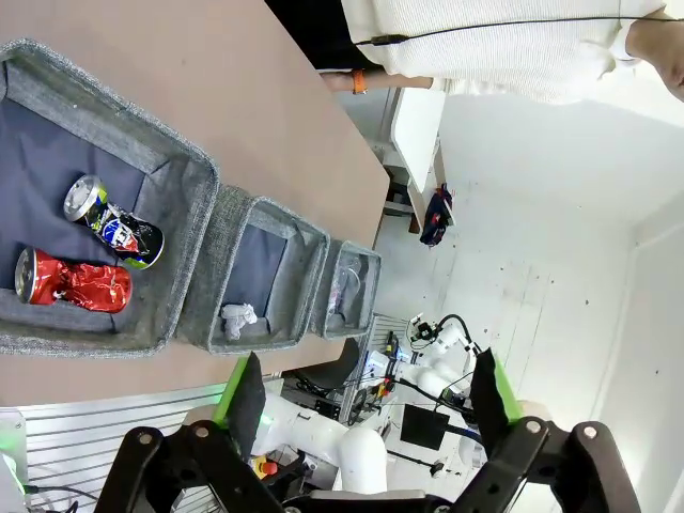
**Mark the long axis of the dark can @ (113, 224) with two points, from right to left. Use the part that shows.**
(157, 260) and (71, 187)

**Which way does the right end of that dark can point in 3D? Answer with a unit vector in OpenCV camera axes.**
x=0.42, y=0.55, z=0.73

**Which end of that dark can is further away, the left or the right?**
The right end.

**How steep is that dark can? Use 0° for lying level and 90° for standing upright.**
12 degrees.

